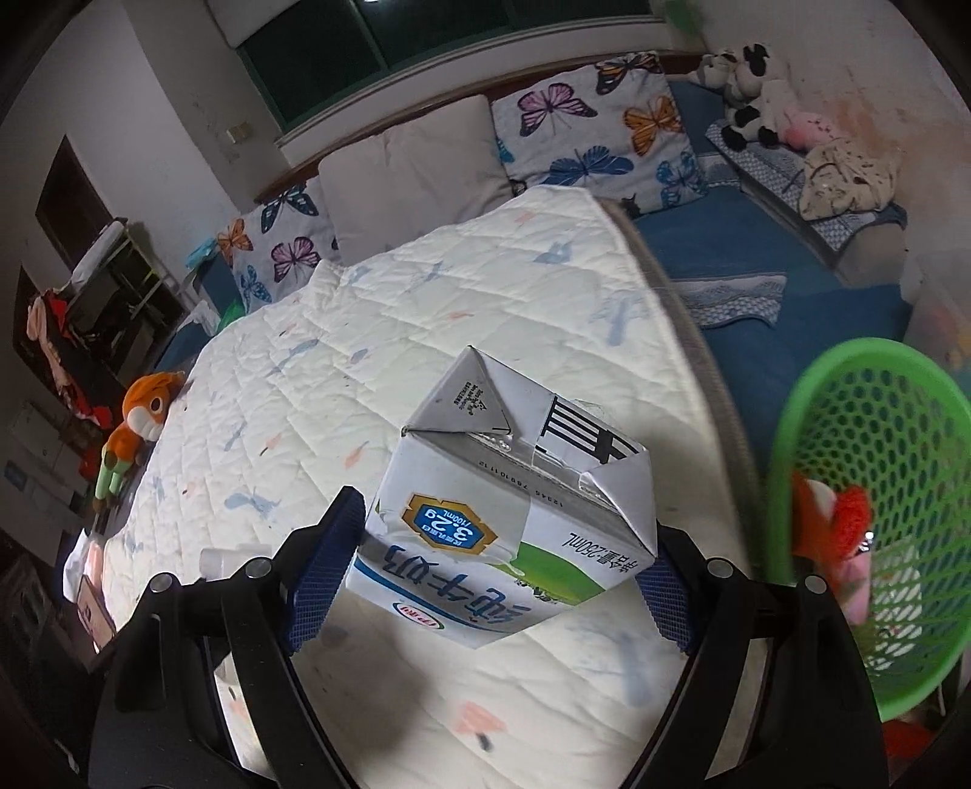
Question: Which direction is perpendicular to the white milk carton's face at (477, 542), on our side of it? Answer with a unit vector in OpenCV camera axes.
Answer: (-0.22, 0.47, -0.86)

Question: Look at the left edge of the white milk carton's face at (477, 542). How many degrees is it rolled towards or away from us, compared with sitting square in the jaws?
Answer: 12° away from us

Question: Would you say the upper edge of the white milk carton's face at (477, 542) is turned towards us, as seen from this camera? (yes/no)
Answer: Yes

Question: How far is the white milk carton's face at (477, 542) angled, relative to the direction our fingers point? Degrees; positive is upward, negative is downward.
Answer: -13

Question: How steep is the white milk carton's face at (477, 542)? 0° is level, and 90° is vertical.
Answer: 64°

